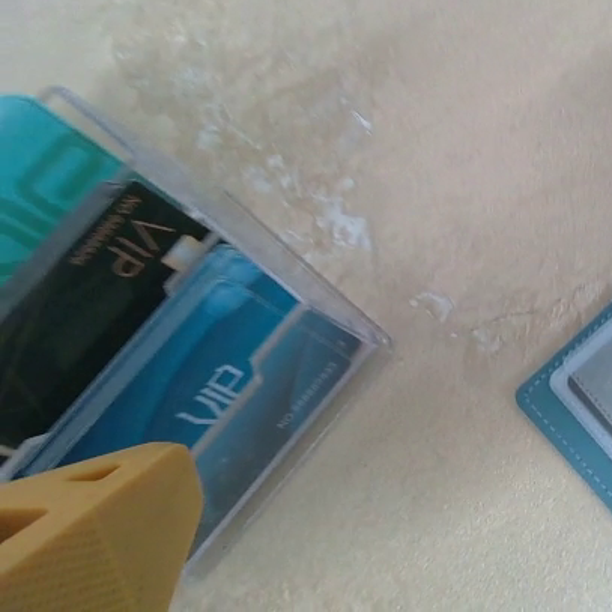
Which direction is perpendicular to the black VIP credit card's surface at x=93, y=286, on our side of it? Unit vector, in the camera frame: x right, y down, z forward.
x=0.27, y=0.38, z=-0.88
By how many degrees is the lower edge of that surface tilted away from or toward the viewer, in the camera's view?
Away by 21 degrees
